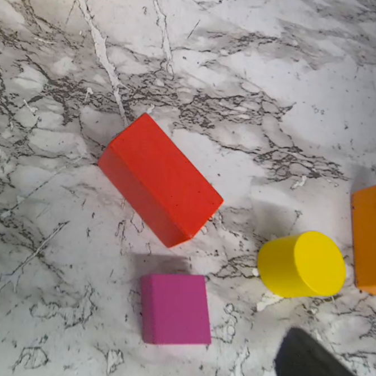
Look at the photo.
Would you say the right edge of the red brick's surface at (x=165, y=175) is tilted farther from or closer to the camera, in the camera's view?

Farther from the camera

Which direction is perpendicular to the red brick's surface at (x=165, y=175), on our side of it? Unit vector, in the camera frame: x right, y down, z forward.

(0.42, -0.28, -0.86)

